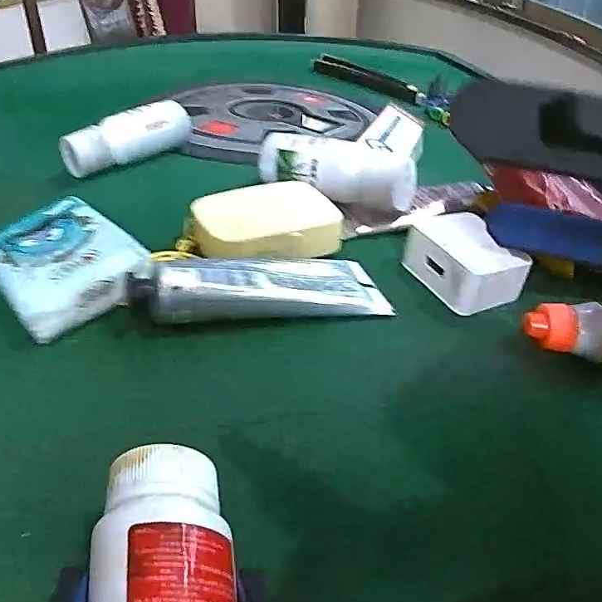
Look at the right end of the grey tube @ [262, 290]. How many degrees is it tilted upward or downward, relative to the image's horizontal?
Up by 1 degree

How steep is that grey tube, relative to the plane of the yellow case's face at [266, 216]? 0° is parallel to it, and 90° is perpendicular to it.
12 degrees

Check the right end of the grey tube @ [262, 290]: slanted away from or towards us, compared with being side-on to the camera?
Away

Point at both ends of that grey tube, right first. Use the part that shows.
[395, 292] and [129, 295]

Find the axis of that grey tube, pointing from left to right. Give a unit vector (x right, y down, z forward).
x=0.89, y=-0.02, z=0.46

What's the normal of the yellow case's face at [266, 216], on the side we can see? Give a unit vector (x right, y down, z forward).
x=0.10, y=-0.74, z=-0.66

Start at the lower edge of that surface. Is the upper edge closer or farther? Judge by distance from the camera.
Farther

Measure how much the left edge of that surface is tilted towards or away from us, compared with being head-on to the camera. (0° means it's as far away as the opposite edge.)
Towards by 4 degrees

